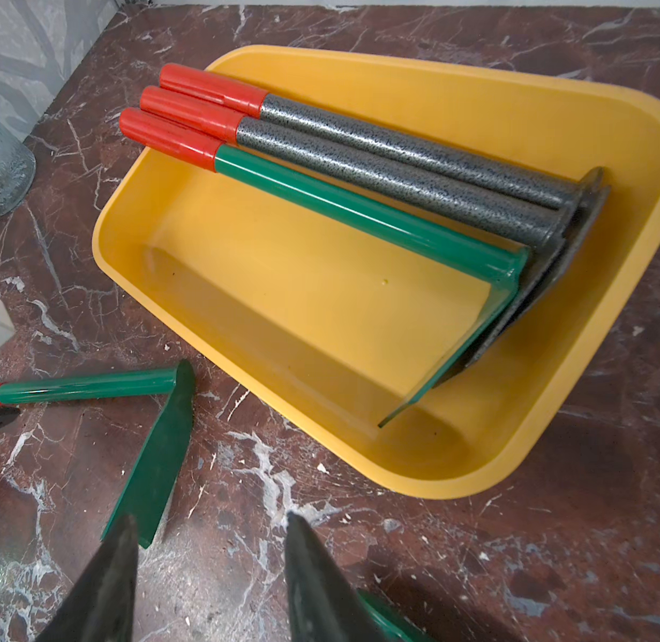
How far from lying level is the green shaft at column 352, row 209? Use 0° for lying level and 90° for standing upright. 12°.
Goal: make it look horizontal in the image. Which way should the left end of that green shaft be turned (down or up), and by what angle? Turn it down by 22°.
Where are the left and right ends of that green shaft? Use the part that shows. column 215, row 154 and column 518, row 275
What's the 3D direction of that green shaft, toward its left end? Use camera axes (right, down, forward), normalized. [-0.89, -0.46, 0.06]
